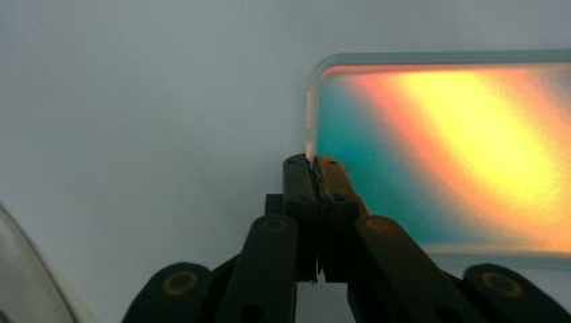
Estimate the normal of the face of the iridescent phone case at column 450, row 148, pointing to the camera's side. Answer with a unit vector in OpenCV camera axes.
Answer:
(-0.09, 0.09, -0.99)
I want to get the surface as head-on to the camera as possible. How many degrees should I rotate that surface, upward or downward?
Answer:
turn it 3 degrees up
